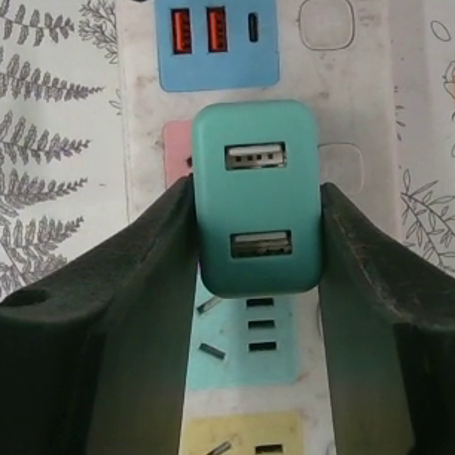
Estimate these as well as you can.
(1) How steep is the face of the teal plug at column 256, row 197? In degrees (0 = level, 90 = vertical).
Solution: 3 deg
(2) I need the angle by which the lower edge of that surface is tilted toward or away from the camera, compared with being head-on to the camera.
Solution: 5 deg away from the camera
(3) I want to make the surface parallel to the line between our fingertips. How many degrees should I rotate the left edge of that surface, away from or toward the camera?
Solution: turn it 2 deg away from the camera
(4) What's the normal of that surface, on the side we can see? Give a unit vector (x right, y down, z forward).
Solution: [-0.03, 0.13, -0.99]
